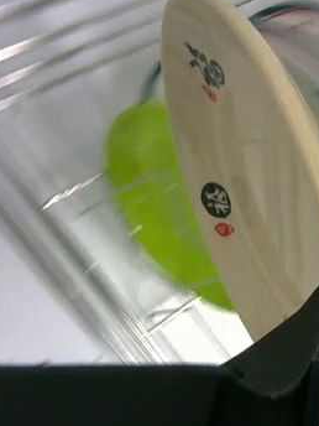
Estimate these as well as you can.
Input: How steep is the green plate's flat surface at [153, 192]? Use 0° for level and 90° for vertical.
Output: 64°
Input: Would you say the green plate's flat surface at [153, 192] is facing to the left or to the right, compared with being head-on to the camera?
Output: To the left
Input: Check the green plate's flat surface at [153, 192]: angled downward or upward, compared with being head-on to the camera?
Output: Downward
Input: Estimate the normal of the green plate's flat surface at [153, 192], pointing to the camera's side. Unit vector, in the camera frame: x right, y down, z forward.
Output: (-0.67, 0.48, -0.56)
